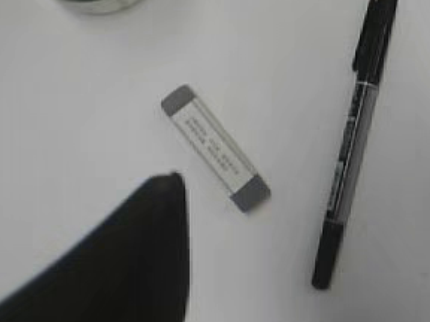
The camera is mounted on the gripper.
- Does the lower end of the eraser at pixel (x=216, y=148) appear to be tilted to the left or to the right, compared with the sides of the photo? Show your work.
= Ends: lower (x=260, y=203); upper (x=172, y=93)
Result: to the right
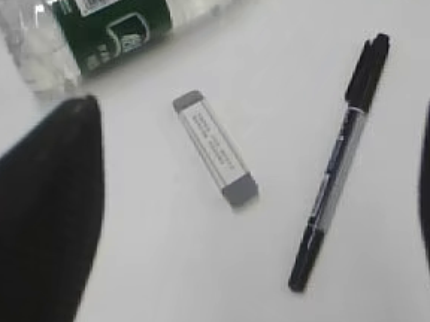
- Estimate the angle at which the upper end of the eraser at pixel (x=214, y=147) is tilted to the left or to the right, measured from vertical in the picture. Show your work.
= Ends: upper (x=182, y=94); lower (x=247, y=202)
Result: to the left by 31 degrees
